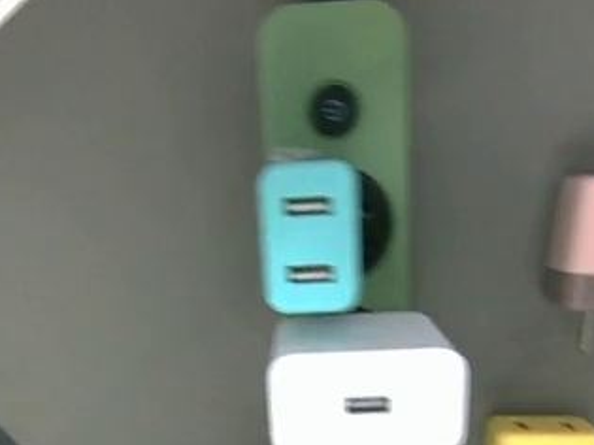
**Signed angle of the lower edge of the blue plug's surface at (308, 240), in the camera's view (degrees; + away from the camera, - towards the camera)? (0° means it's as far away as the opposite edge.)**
3

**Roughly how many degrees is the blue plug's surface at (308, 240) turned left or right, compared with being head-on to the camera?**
0°

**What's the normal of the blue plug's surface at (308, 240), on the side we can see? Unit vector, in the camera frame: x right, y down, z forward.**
x=-0.01, y=0.04, z=-1.00

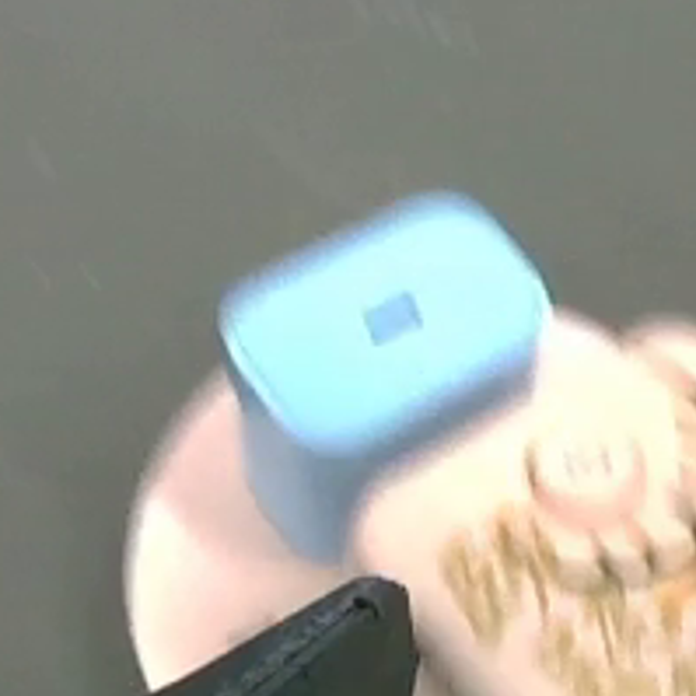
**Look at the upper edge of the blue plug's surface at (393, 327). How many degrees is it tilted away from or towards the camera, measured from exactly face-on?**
away by 31°

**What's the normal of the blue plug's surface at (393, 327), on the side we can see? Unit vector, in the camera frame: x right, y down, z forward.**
x=0.03, y=-0.51, z=-0.86

